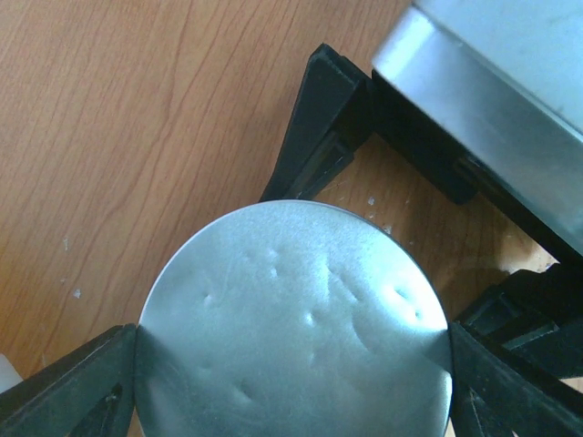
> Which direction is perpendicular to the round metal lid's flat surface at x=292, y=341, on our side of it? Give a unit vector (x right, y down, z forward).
x=-0.05, y=-0.24, z=-0.97
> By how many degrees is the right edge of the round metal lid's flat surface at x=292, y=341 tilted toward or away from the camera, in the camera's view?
toward by 3 degrees
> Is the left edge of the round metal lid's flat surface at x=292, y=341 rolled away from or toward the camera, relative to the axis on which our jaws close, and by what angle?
away by 3 degrees
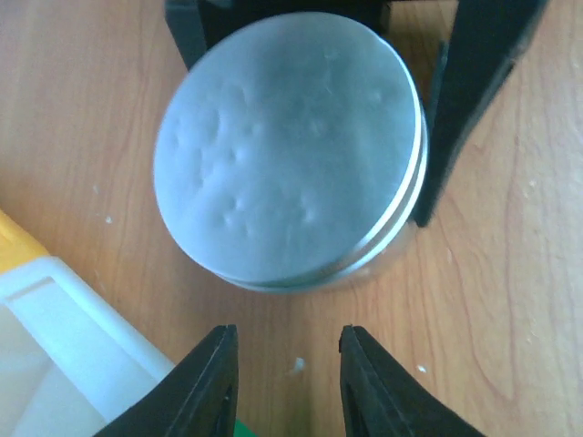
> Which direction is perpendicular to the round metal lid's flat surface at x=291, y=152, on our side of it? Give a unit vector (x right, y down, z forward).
x=-0.34, y=-0.24, z=-0.91
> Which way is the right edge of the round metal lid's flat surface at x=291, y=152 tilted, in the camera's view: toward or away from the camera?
toward
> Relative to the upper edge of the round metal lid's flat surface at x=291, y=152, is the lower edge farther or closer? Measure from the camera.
closer
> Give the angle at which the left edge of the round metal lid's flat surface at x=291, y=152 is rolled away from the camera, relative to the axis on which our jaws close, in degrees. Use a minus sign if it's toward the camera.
20
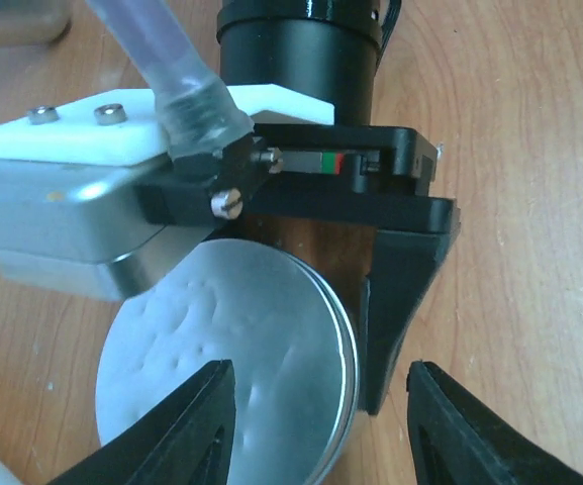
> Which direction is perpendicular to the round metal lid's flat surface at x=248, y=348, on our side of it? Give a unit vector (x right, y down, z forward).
x=-0.31, y=-0.31, z=-0.90
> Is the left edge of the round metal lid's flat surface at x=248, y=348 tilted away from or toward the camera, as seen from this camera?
away
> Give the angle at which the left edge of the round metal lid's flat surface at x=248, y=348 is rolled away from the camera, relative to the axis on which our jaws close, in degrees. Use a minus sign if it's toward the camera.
14
